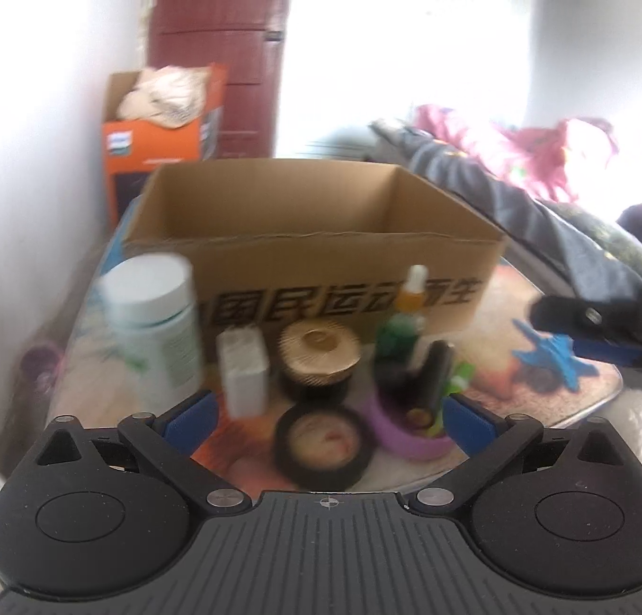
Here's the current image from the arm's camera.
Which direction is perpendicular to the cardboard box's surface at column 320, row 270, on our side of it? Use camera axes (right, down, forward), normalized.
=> x=0.28, y=0.62, z=-0.74
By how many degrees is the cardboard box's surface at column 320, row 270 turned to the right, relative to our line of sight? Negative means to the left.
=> 19
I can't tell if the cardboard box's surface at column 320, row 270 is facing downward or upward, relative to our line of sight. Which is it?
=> down
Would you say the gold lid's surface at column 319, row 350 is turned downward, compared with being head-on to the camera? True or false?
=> false
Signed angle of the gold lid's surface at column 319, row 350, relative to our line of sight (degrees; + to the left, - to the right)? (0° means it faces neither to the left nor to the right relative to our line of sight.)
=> 0
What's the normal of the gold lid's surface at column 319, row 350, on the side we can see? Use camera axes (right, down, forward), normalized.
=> x=0.00, y=-0.75, z=-0.66
